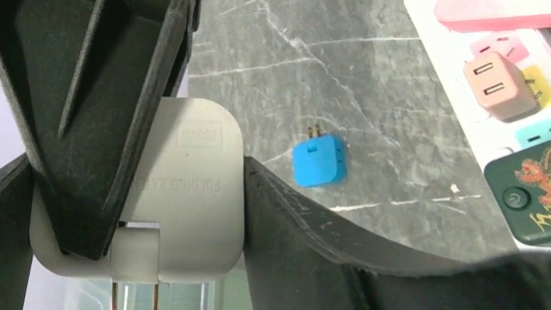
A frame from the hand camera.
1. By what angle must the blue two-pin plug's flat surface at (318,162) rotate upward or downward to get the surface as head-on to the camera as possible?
turn it down by 11°
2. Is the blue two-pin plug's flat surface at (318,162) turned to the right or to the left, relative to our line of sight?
left
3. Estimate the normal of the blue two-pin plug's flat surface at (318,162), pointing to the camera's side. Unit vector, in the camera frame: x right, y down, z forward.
(-0.70, -0.15, -0.69)
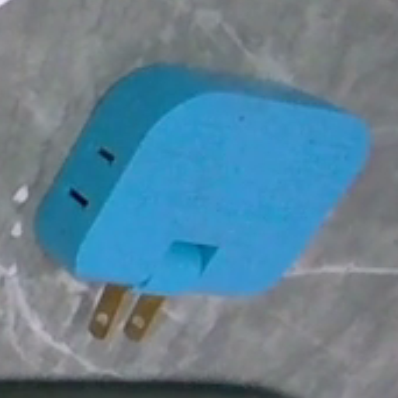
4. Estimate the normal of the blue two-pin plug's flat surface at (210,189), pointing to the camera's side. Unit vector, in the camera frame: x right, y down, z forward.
(0.62, 0.51, -0.59)
